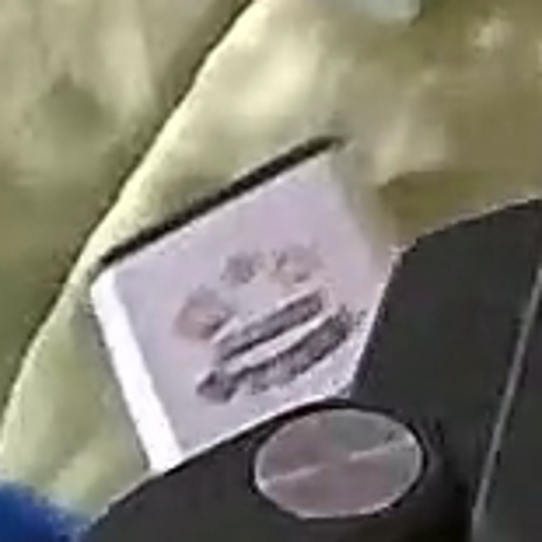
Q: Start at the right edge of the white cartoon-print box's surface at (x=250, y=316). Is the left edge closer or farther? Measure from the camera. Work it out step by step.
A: Normal (right, down, forward): x=-0.38, y=-0.30, z=-0.87
Result: farther
